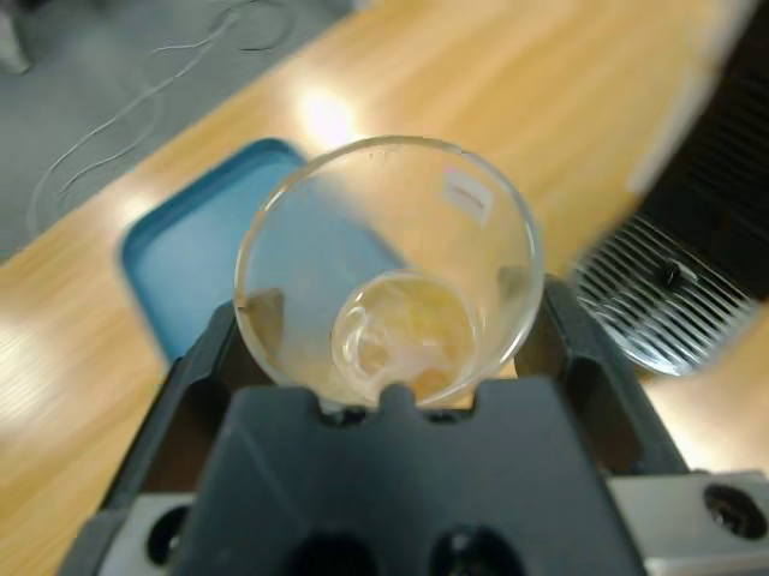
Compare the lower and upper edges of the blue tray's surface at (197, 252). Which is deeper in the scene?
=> the upper edge
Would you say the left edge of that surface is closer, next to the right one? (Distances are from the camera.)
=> nope
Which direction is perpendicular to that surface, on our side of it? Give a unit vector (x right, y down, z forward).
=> (-0.16, -0.39, -0.91)
